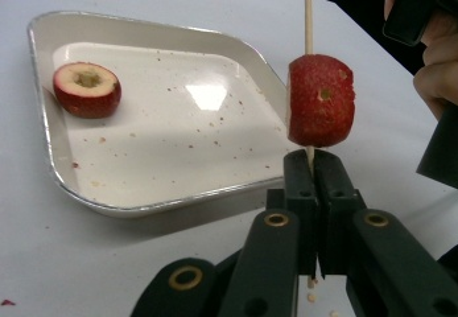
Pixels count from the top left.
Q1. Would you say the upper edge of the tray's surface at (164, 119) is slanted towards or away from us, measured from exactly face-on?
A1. away from us

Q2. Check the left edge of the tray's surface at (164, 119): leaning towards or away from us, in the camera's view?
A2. towards us

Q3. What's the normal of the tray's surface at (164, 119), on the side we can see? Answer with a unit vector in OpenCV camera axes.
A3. (0.28, -0.64, -0.71)

